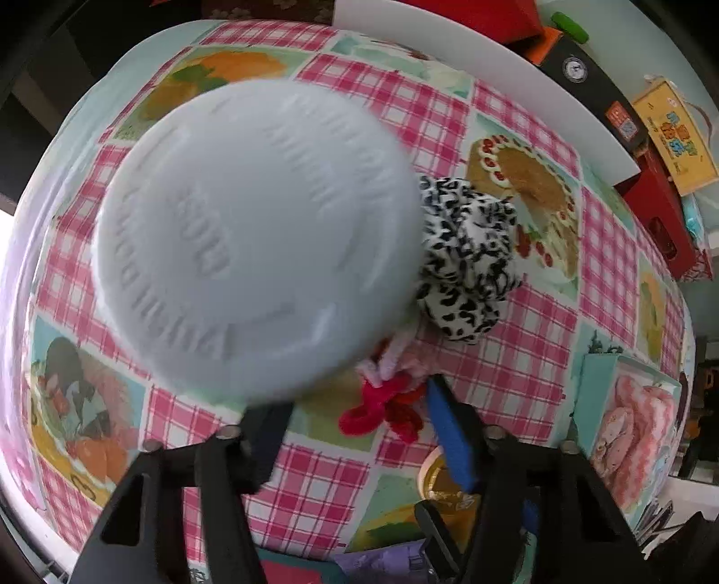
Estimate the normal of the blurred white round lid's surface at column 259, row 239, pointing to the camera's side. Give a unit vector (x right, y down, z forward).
[0.17, -0.13, -0.98]
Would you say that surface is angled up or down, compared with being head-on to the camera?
up
